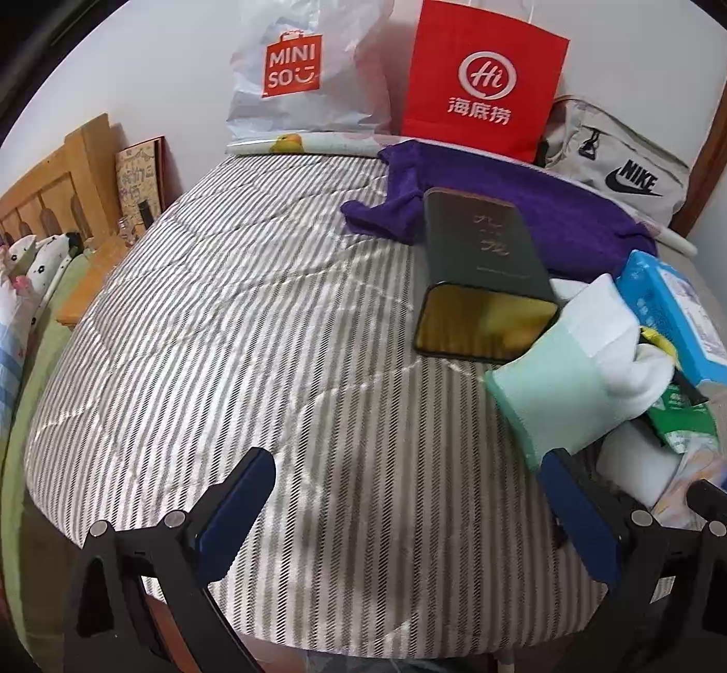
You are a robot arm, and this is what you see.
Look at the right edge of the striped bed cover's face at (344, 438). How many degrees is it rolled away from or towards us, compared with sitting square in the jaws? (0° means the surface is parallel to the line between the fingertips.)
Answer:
8° away
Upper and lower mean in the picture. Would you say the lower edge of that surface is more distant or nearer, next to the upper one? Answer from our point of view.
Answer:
Nearer
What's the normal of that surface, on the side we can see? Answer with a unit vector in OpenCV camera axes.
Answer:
(0.04, -0.62, -0.78)
